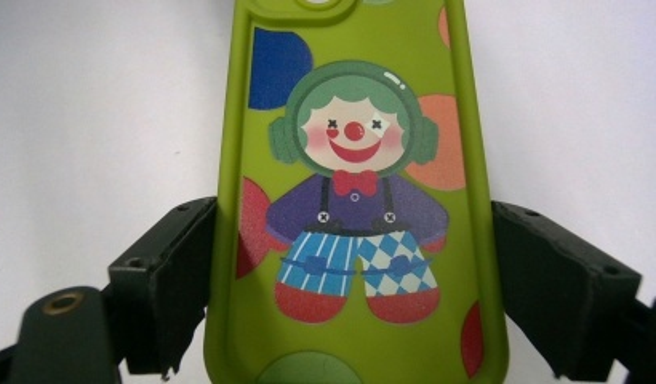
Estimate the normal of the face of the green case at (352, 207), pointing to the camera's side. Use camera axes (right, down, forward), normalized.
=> [0.03, -0.30, -0.95]
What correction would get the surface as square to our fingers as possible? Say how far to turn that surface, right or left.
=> Turn it 1° right.
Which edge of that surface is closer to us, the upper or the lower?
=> The lower edge.
